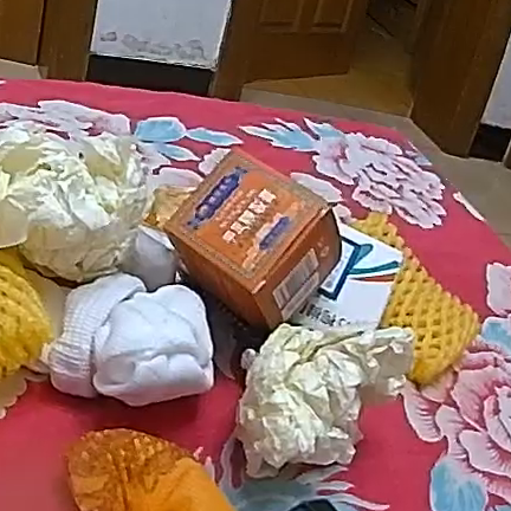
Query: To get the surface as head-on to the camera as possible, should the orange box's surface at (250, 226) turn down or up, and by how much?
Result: turn it down by 29°
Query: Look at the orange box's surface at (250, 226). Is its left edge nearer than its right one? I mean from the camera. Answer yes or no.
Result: no
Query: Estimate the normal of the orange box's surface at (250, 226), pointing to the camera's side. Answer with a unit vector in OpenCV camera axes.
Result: [-0.20, -0.45, -0.87]
